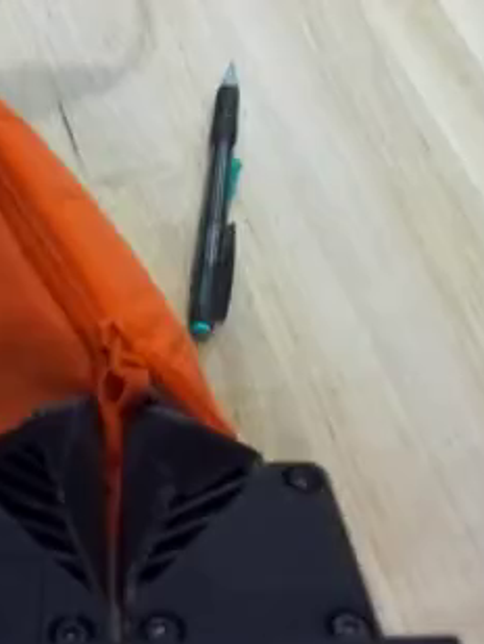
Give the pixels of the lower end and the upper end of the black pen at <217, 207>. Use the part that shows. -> <206, 339> and <230, 65>
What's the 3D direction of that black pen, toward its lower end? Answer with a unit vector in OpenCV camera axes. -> (-0.05, 0.87, -0.50)
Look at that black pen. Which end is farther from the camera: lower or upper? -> upper
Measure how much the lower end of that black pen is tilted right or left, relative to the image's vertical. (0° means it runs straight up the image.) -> left by 5 deg
